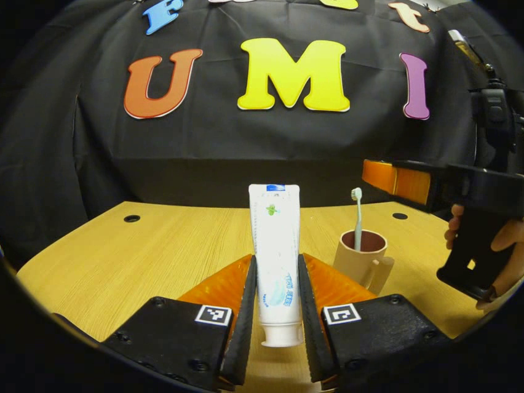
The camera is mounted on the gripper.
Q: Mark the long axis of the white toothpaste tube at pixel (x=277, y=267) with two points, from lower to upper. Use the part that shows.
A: (x=284, y=347) and (x=272, y=183)
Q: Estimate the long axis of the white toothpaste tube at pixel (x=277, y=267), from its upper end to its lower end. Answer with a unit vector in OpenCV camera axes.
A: [0.04, 0.96, -0.27]
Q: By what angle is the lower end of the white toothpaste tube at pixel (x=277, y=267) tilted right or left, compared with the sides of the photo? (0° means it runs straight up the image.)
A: 4 degrees right
